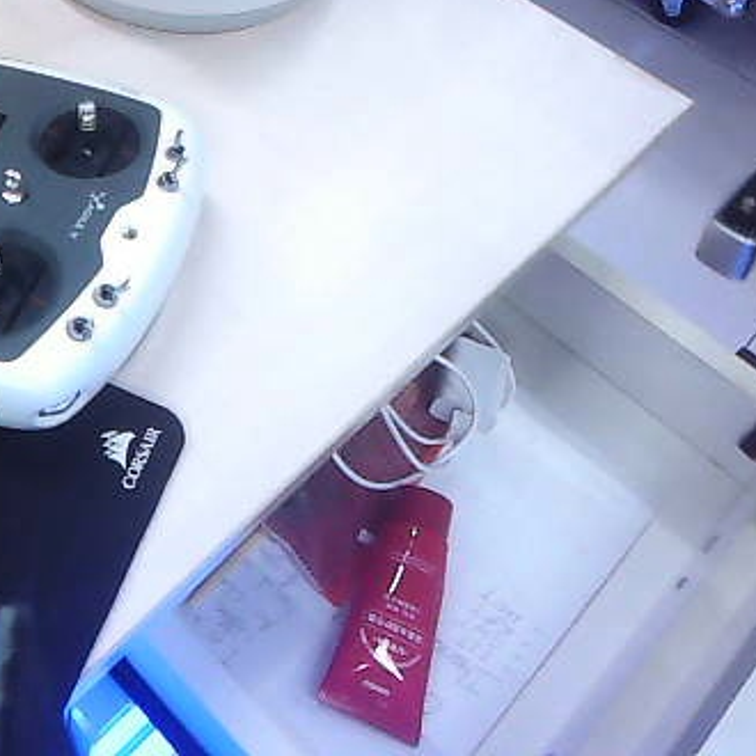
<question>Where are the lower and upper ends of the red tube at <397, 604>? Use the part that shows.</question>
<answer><366, 728> and <427, 488></answer>
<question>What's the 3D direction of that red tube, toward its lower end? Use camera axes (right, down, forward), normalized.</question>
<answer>x=-0.26, y=0.83, z=-0.49</answer>
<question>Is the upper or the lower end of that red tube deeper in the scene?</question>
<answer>upper</answer>
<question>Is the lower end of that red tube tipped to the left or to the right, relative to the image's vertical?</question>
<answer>left</answer>
